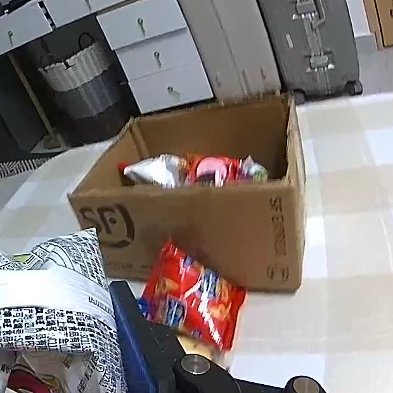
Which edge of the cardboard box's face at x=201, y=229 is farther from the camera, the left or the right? The left edge.
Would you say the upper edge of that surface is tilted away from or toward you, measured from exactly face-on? Toward.
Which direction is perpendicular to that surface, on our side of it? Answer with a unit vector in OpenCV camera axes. [-0.28, 0.58, -0.77]
